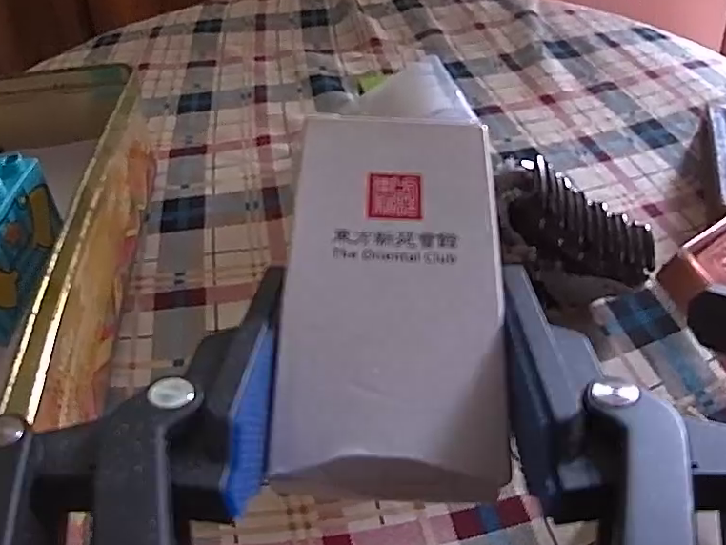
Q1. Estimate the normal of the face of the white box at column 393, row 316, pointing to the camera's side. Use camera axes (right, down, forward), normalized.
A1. (0.02, -0.42, -0.91)

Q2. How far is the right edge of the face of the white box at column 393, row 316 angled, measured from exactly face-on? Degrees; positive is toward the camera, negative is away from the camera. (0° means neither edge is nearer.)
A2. -4

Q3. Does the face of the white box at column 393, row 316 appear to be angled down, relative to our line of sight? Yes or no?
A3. No.

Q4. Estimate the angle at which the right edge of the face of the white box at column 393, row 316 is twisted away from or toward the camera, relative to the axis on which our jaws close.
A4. 3° away from the camera.

